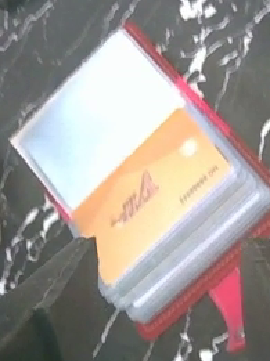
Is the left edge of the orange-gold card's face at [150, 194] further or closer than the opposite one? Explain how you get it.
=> Normal (right, down, forward): (-0.60, -0.36, -0.72)
Result: Further
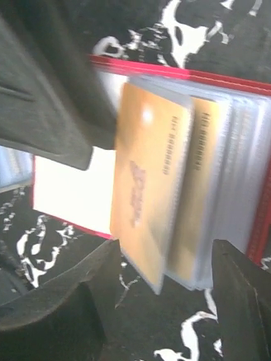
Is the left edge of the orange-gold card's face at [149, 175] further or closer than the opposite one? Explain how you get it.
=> Normal (right, down, forward): (-0.86, 0.09, -0.51)
Result: Further
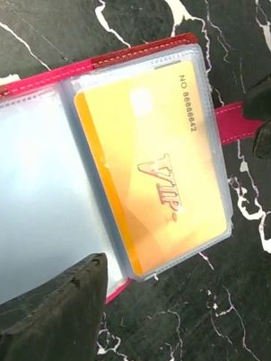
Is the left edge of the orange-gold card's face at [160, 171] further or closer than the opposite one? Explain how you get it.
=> Normal (right, down, forward): (0.41, 0.20, -0.89)
Result: Closer
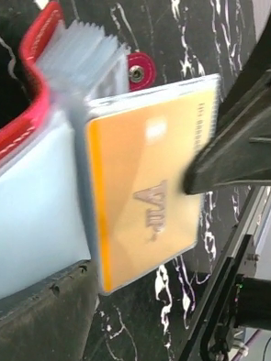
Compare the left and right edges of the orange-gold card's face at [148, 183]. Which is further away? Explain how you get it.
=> Normal (right, down, forward): (0.56, 0.49, -0.67)
Result: The right edge
